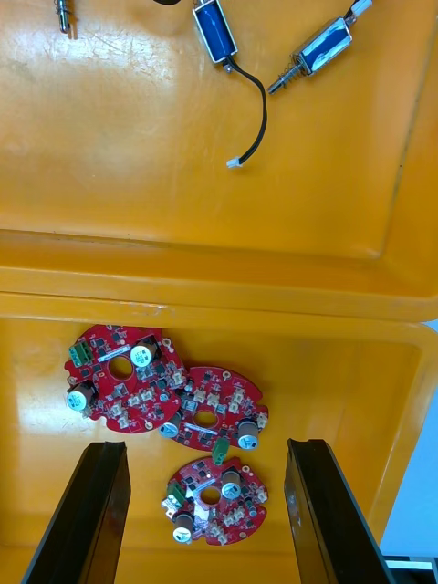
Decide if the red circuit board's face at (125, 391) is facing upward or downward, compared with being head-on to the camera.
Down
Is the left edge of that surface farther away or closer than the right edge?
Farther away
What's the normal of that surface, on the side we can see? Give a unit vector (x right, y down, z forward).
(-0.14, 0.13, -0.98)
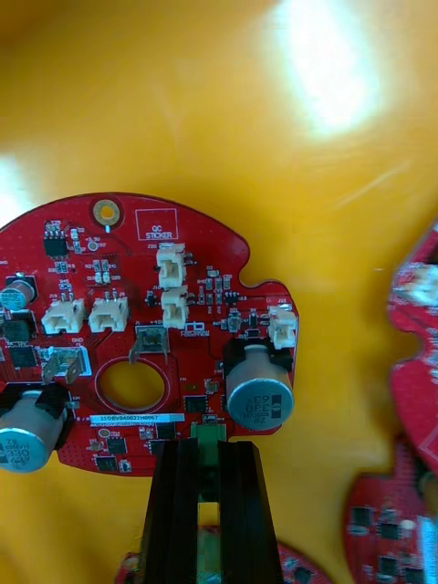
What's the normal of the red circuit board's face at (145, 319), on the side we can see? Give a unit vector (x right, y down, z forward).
(0.02, 0.38, -0.93)
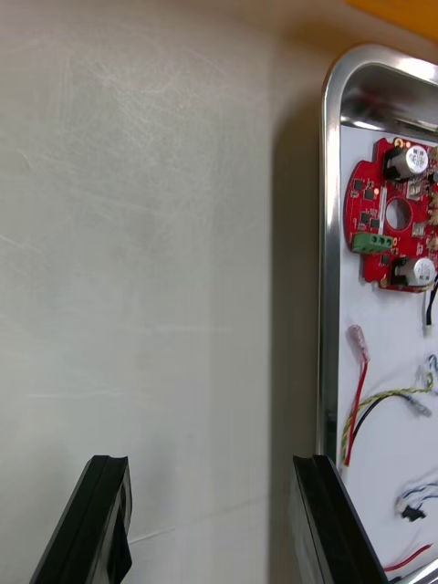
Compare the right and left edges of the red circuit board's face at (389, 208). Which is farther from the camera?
Right
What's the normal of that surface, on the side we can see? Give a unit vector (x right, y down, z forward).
(0.42, 0.06, -0.91)
